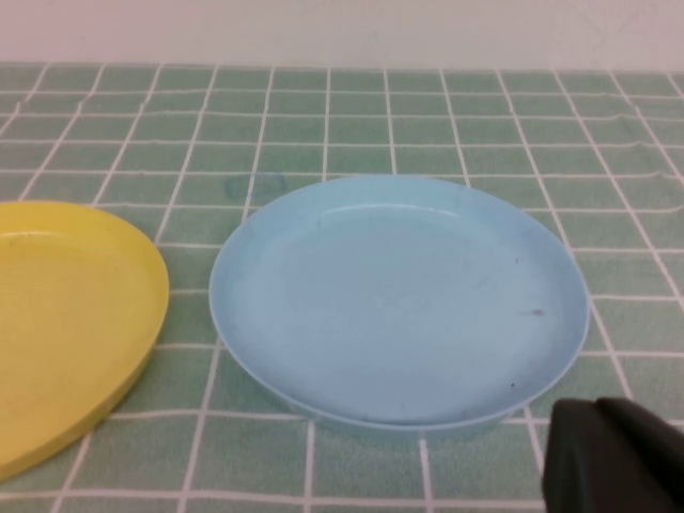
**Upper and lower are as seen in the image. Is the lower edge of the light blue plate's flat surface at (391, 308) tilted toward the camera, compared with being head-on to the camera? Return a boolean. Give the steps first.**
Normal (right, down, forward): x=0.01, y=-0.74, z=-0.68
Result: True

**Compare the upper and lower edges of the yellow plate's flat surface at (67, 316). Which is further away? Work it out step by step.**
Normal (right, down, forward): x=0.00, y=-0.73, z=-0.68
Result: Upper

